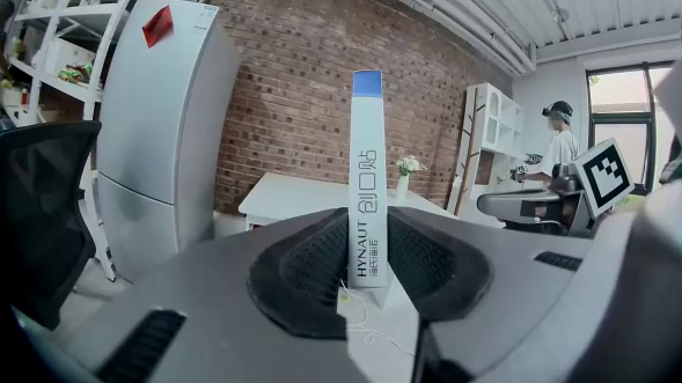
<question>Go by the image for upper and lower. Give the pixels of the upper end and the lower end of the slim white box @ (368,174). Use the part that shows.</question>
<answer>(367,71) and (370,287)</answer>
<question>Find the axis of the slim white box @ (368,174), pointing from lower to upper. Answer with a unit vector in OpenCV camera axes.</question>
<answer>x=0.02, y=-1.00, z=0.02</answer>
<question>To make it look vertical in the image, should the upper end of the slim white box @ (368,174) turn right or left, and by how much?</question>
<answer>turn it right by 1°</answer>
